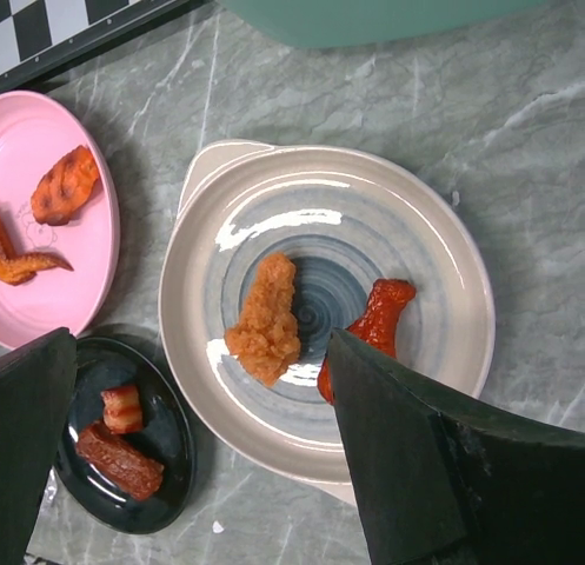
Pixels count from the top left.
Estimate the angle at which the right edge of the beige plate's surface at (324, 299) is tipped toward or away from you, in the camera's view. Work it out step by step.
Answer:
Normal (right, down, forward): (-0.35, 0.12, -0.93)
Result: 17 deg toward me.
